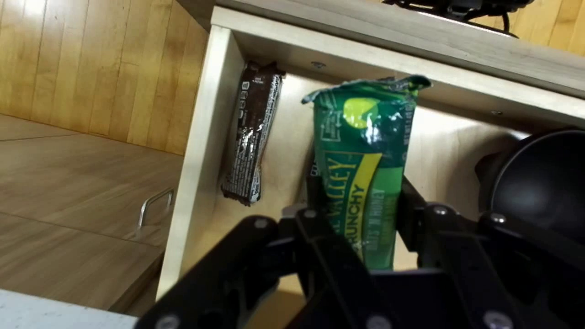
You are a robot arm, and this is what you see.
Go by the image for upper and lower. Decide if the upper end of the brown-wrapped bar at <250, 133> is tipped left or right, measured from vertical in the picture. Right.
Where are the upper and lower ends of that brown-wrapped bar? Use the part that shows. <263, 59> and <237, 204>
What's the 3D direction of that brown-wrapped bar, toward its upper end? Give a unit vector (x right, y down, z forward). [0.18, -0.98, -0.04]
